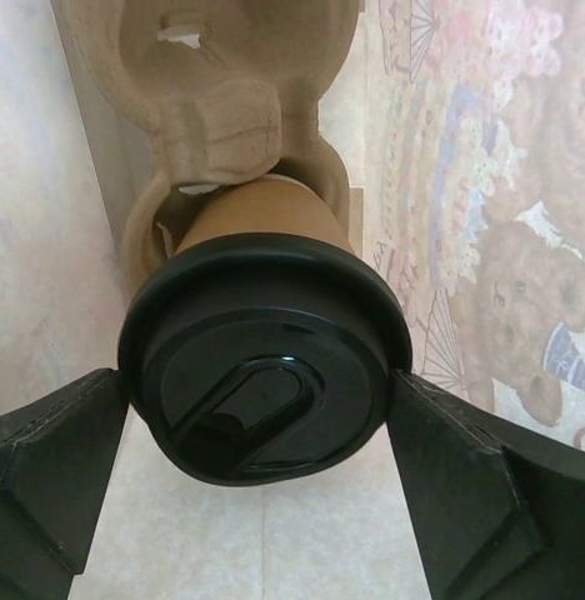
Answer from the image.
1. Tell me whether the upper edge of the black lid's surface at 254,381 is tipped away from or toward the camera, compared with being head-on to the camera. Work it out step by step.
Normal (right, down, forward): x=0.05, y=0.56, z=-0.83
Result: toward
